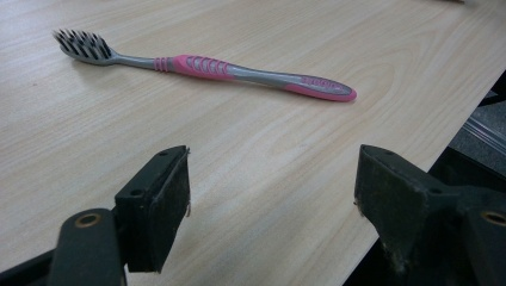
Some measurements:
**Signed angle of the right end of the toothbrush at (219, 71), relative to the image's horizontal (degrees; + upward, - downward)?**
-8

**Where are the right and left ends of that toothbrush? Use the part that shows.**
(357, 92) and (54, 47)

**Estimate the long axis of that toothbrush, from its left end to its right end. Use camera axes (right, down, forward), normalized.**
[0.99, 0.14, 0.03]

